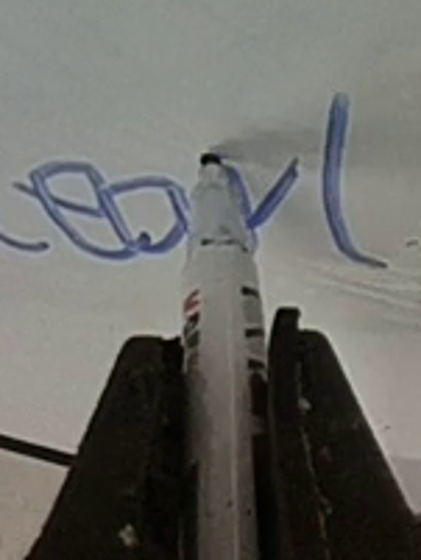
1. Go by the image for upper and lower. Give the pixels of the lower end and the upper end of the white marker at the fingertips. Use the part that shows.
column 228, row 559 and column 217, row 154
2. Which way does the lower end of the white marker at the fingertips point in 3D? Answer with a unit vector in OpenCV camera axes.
[0.00, 0.45, -0.89]
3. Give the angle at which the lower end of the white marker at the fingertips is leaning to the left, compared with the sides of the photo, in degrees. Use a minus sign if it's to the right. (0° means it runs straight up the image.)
-2
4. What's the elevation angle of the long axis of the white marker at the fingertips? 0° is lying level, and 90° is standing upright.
42°
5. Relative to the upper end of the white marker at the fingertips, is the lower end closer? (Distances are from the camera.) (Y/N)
Y
